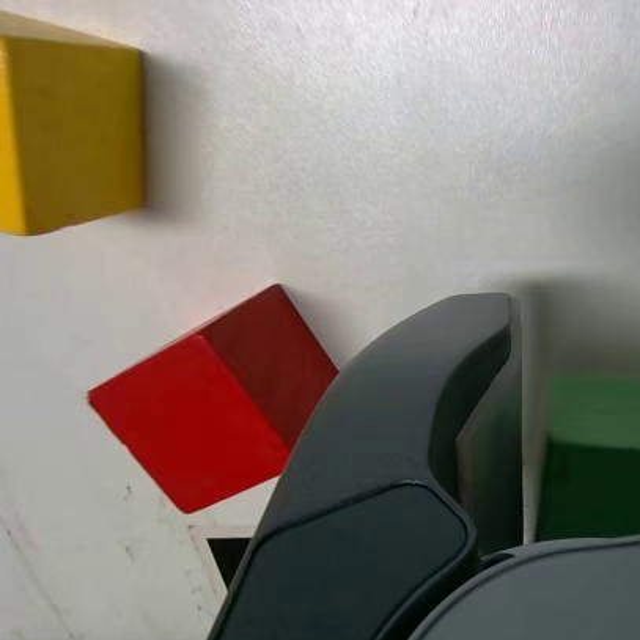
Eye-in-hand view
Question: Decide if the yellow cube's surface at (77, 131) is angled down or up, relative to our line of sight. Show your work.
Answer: Normal (right, down, forward): x=0.91, y=0.22, z=-0.34
Result: down

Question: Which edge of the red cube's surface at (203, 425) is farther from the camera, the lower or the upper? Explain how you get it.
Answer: Normal (right, down, forward): x=-0.35, y=0.32, z=-0.88
Result: lower

